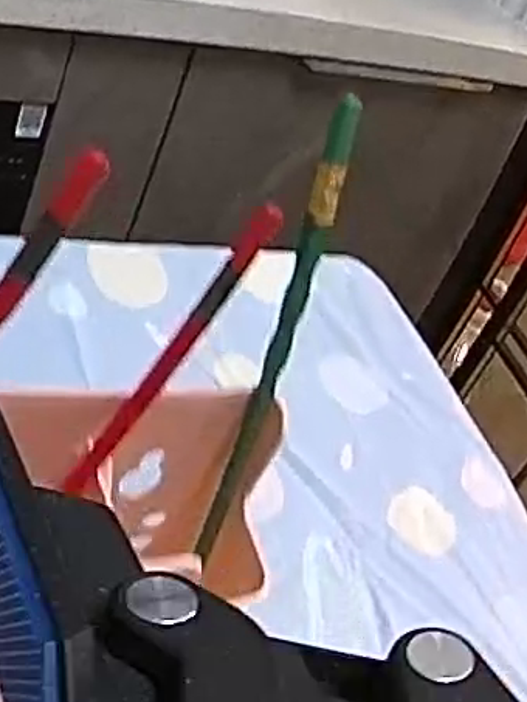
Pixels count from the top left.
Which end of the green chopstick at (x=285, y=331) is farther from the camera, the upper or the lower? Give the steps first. Ends: upper (x=350, y=93); lower (x=198, y=561)
Axis, lower to upper (right, down, forward): [0.30, -0.91, -0.30]
Result: lower
